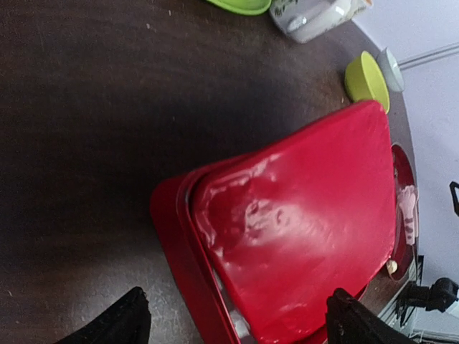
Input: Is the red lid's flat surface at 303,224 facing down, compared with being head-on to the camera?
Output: yes
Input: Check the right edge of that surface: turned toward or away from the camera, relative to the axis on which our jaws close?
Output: away
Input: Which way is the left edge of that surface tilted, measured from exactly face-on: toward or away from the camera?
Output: toward
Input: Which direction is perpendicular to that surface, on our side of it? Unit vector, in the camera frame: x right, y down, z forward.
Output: [0.42, 0.14, -0.90]
